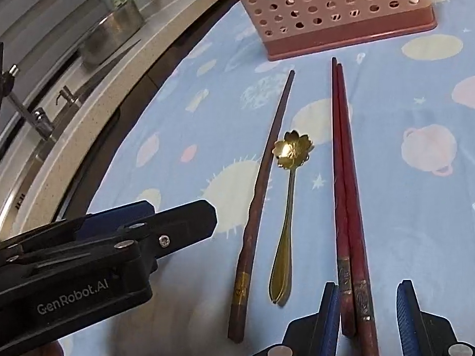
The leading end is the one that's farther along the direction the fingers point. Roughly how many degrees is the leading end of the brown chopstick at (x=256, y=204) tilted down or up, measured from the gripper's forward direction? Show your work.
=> Ends: upper (x=293, y=70); lower (x=235, y=342)
Axis, lower to upper (right, down, forward): (0.23, -0.78, 0.58)
Fingers: (0.38, -0.15, 0.91)
Result: 43° up
